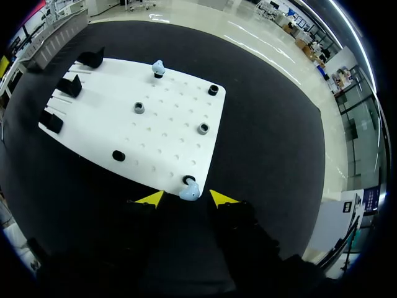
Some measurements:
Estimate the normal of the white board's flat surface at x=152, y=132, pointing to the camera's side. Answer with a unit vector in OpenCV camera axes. (0.25, -0.19, -0.95)
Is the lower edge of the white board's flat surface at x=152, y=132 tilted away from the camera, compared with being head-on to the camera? No
